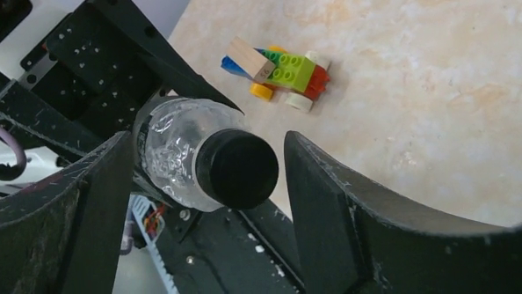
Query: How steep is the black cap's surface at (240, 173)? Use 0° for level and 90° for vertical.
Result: 74°
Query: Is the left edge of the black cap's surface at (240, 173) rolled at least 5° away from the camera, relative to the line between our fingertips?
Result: no
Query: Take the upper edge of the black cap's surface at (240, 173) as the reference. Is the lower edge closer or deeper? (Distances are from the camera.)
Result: deeper
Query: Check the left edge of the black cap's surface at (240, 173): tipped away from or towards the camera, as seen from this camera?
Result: towards
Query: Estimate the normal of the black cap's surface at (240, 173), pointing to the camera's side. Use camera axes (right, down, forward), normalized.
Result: [0.41, 0.20, -0.89]
